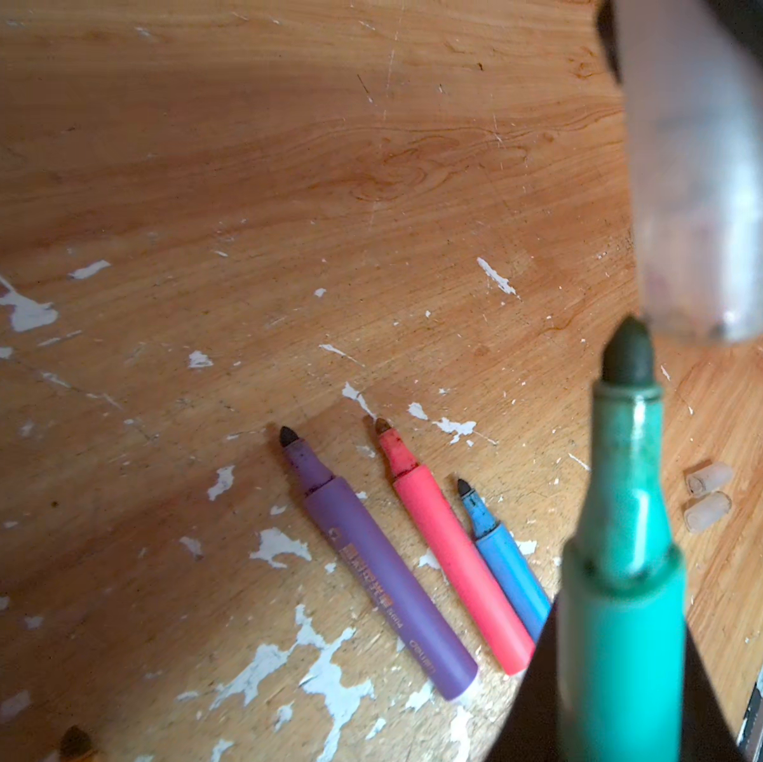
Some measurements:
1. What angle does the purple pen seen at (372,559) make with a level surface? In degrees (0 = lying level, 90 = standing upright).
1 degree
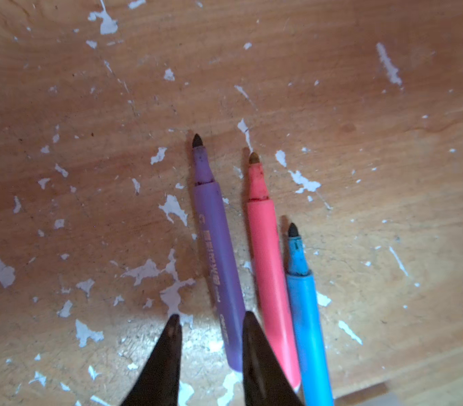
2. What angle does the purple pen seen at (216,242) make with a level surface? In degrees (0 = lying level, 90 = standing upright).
1 degree
